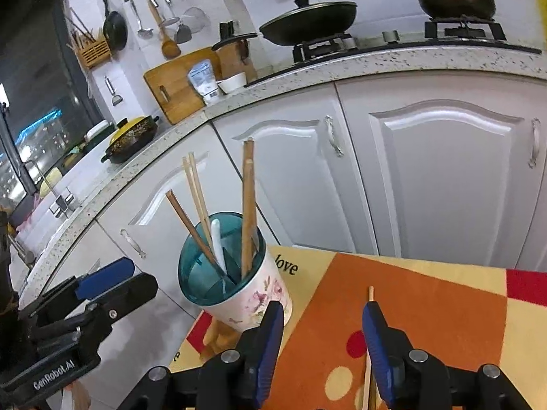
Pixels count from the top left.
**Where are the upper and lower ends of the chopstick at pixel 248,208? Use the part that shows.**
251,139 and 248,277

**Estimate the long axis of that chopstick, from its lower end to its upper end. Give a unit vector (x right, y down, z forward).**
(0.05, -0.93, -0.37)

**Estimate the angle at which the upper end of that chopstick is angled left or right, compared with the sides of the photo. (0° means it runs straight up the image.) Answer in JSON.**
{"direction": "right", "degrees": 1}

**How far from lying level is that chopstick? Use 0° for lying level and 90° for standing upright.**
60 degrees.

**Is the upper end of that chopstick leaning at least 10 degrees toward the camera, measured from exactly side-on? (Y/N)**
Y

